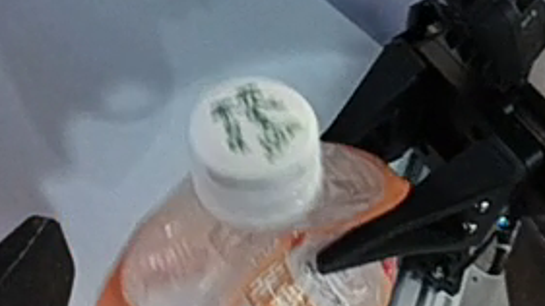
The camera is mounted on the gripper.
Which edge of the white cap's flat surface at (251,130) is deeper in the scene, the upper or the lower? upper
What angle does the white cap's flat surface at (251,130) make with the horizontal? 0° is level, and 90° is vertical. 33 deg
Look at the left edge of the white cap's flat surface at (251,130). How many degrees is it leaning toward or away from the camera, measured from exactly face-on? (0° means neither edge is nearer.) 5 deg away
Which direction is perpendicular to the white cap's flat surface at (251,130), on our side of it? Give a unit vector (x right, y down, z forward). (-0.05, -0.43, -0.90)
